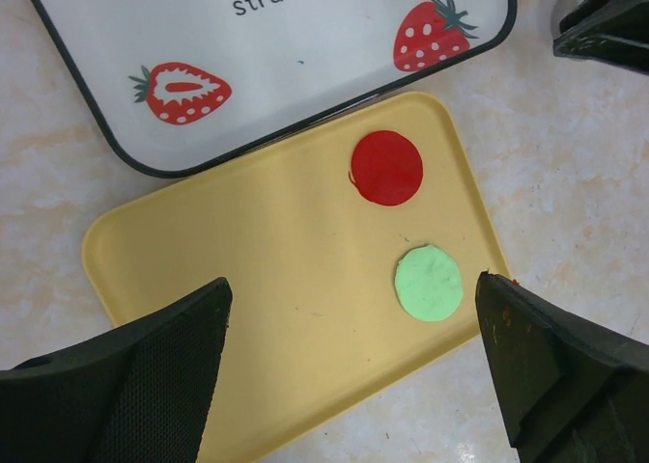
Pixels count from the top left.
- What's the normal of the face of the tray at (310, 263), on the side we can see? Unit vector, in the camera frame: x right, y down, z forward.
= [0.17, 0.04, -0.99]
